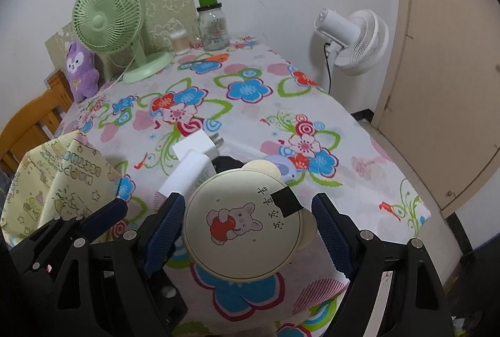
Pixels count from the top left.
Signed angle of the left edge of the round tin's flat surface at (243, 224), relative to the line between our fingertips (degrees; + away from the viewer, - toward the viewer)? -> 5
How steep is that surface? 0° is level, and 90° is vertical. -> 6°
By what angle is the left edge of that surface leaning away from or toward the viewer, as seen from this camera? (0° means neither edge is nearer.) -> Away by 6°
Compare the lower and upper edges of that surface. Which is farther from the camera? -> Upper
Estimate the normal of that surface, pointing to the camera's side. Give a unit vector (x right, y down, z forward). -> x=-0.07, y=-0.49, z=-0.87
